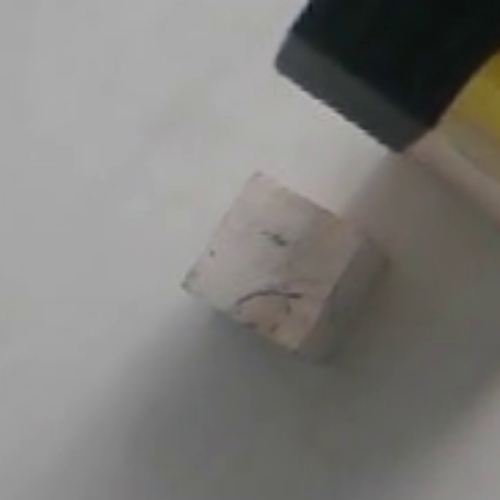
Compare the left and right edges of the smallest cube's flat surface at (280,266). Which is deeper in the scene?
the left edge

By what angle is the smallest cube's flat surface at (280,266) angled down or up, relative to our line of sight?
up by 10°

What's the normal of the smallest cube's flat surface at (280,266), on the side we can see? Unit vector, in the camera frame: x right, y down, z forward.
(-0.24, -0.19, -0.95)

